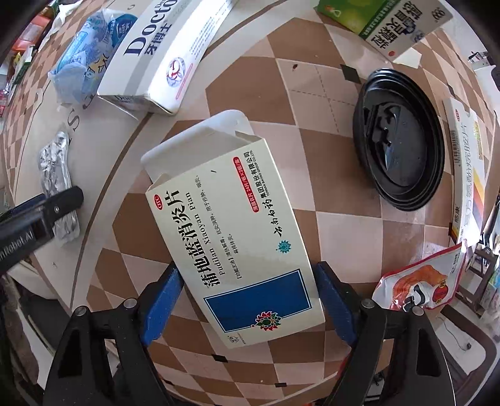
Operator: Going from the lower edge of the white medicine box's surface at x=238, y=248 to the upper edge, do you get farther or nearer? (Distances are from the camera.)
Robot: Nearer.
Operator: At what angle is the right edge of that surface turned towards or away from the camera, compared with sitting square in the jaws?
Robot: 3 deg towards.
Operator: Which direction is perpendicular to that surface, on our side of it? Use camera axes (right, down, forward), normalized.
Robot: [-0.04, 0.10, -0.99]
